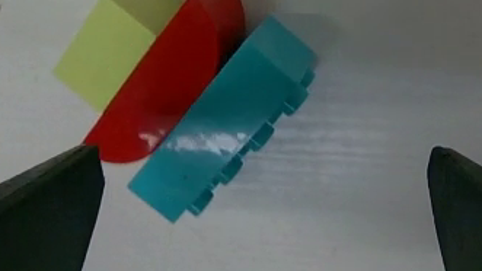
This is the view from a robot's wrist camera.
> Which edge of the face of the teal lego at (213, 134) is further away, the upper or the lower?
lower
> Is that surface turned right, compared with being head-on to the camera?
nope
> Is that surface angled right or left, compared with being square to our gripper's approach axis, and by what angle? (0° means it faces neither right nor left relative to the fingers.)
9 degrees left
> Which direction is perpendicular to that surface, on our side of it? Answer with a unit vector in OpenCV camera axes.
(-0.22, 0.43, -0.88)
